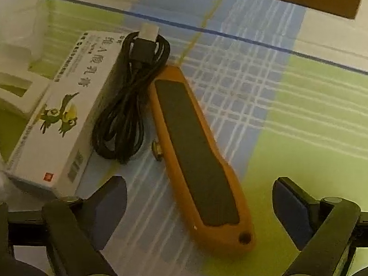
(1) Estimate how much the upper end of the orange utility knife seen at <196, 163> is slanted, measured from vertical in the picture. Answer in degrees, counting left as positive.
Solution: 22
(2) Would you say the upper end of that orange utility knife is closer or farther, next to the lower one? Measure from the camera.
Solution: farther
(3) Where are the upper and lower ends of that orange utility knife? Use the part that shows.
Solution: <158, 68> and <235, 257>
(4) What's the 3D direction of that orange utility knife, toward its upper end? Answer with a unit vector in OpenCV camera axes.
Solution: (-0.31, -0.78, 0.54)
